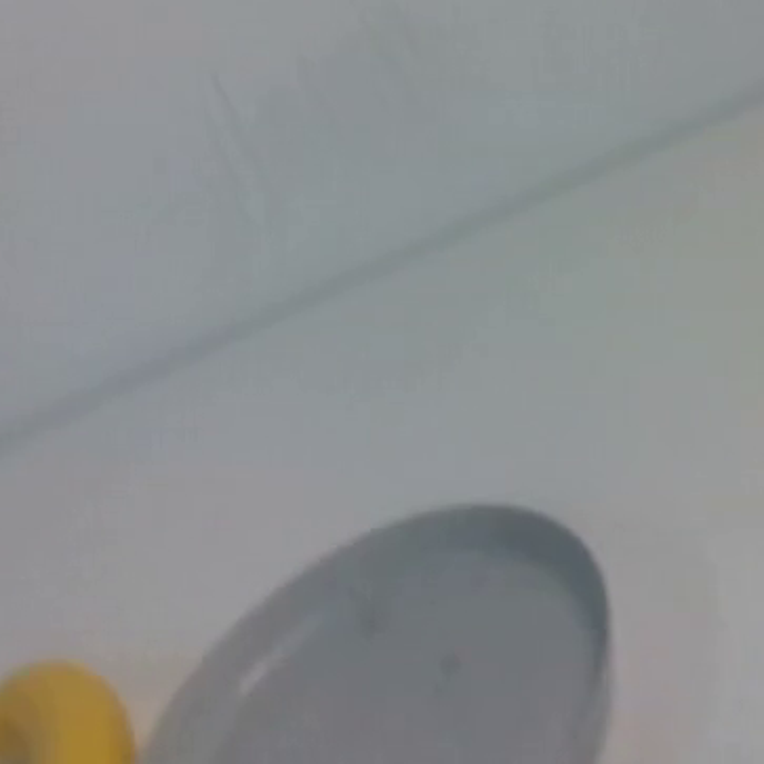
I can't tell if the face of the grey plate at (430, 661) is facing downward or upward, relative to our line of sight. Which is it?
upward

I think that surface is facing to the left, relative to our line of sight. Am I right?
yes

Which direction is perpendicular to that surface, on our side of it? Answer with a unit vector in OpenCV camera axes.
x=-0.43, y=-0.76, z=-0.49

